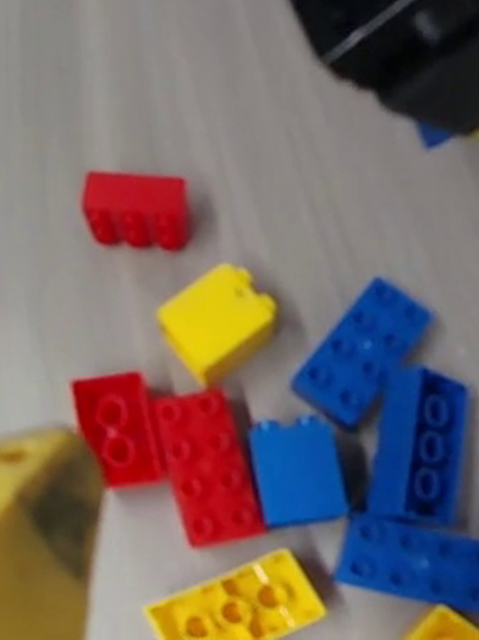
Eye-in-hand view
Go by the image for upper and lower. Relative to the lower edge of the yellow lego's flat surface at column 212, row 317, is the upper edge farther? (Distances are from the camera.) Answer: Yep.
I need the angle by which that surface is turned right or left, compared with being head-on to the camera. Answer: Left by 2°.
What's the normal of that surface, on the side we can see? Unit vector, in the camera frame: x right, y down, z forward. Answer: (0.01, -0.34, -0.94)
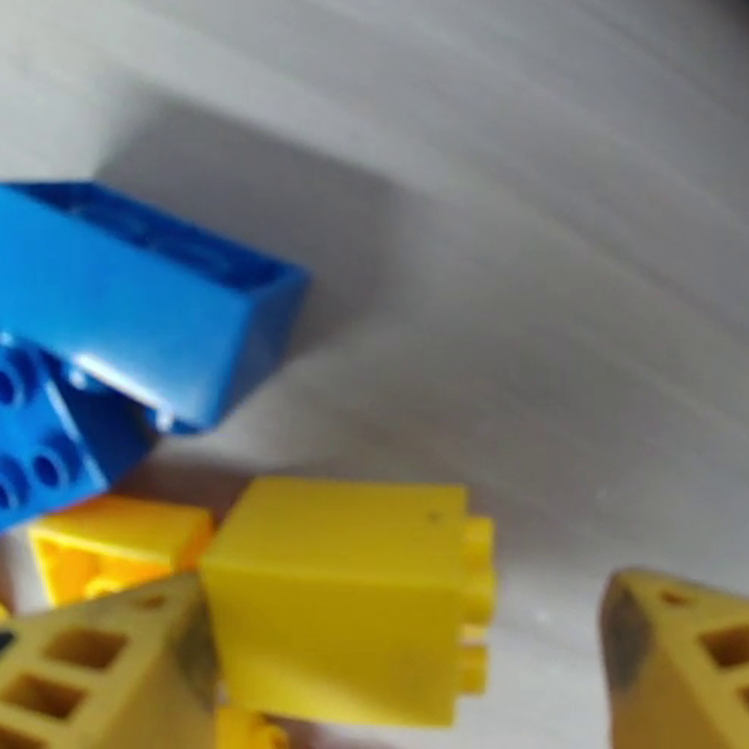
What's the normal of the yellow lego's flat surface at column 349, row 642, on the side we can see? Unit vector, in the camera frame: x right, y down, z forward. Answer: (-0.14, 0.21, -0.97)
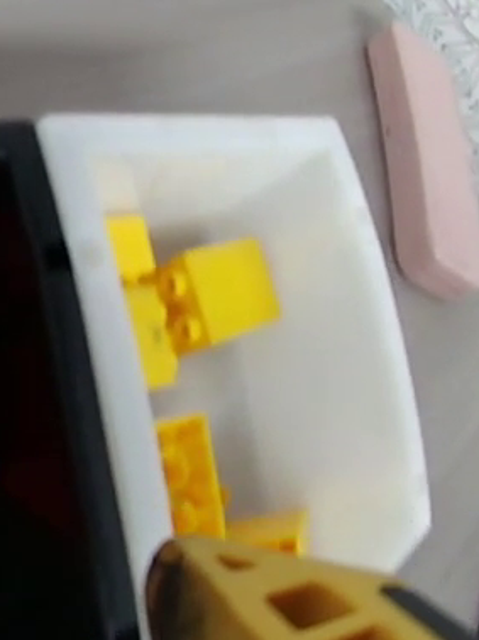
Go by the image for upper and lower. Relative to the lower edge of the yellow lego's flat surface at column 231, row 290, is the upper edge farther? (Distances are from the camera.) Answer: Yep.
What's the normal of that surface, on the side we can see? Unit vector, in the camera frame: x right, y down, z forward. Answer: (0.66, -0.21, -0.72)
